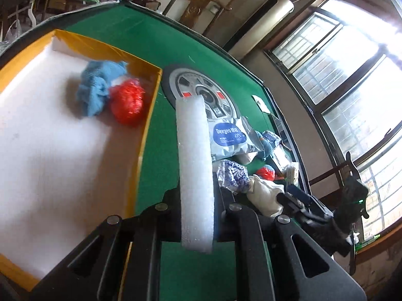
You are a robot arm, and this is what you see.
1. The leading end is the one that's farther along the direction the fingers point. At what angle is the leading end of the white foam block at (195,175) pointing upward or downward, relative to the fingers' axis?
61 degrees upward
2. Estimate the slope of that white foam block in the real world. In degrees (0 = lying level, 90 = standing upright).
19 degrees
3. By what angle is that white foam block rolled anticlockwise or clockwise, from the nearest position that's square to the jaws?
4 degrees anticlockwise
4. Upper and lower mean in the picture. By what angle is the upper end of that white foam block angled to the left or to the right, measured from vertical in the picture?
3 degrees to the left
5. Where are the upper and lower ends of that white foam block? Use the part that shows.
(191,96) and (200,252)
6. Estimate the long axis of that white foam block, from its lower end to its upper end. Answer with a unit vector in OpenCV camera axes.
(-0.06, -0.99, 0.15)
